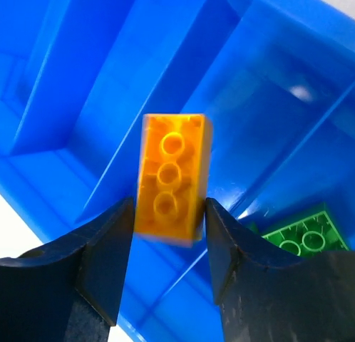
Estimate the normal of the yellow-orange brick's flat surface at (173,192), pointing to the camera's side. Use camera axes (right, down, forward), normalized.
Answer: [-0.26, -0.10, -0.96]
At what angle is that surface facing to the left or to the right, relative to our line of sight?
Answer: 16 deg to the left
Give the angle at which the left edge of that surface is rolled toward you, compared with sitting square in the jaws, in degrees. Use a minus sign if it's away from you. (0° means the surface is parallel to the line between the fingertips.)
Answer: -14
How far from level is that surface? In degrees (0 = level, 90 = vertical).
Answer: 20 deg
